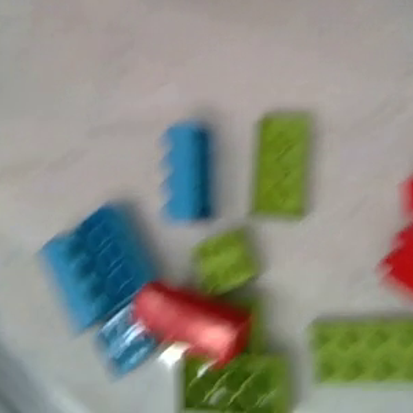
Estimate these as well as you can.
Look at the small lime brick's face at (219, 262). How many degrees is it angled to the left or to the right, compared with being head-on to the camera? left by 24°
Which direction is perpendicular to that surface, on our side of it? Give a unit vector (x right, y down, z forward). x=-0.43, y=-0.07, z=-0.90
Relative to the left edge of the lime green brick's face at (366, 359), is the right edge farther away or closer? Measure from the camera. closer
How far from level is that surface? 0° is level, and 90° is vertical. 3°
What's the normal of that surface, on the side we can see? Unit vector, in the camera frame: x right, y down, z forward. x=-0.42, y=-0.09, z=-0.90
